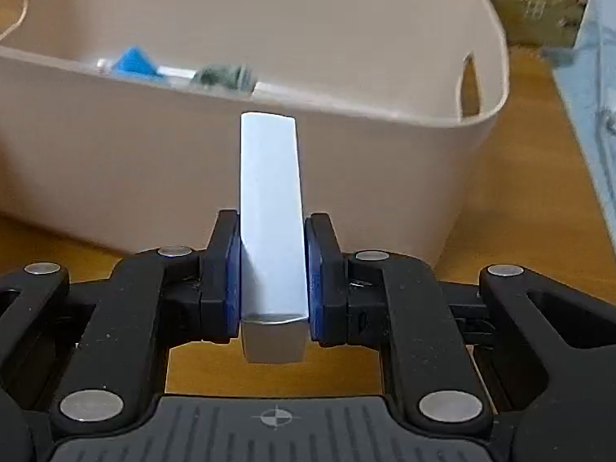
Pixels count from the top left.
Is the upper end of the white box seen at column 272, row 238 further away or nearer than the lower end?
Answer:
Further away.
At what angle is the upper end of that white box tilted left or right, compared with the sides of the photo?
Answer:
Left by 2 deg.
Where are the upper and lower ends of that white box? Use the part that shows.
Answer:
column 269, row 112 and column 276, row 363
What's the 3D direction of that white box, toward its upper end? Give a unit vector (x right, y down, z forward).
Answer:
(-0.06, -0.83, 0.56)
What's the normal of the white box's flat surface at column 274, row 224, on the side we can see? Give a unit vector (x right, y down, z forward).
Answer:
(0.09, -0.57, -0.81)
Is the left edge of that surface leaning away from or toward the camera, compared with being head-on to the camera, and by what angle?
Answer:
Toward the camera by 4 deg.
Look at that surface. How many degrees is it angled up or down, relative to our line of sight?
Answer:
Up by 36 deg.
